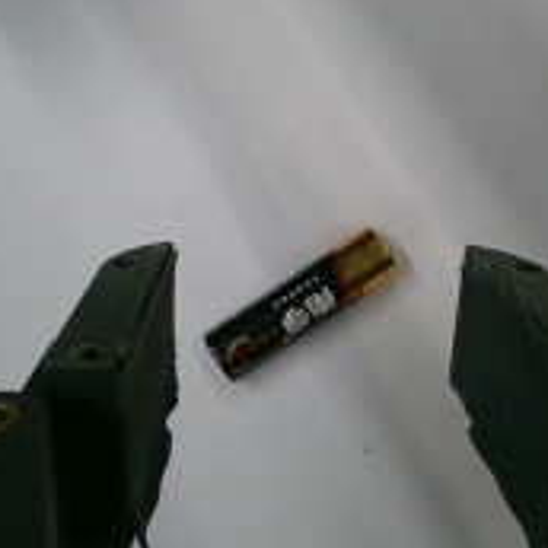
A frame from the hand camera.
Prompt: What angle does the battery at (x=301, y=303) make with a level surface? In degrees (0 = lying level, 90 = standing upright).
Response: 2 degrees

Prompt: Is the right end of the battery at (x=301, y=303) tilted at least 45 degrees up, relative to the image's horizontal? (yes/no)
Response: no

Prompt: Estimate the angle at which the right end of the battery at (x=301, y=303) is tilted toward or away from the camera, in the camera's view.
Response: 2 degrees away

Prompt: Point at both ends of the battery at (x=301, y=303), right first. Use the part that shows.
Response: (x=389, y=247) and (x=214, y=358)

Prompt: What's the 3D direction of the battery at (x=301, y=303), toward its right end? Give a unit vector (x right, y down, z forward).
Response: (0.84, -0.54, 0.03)

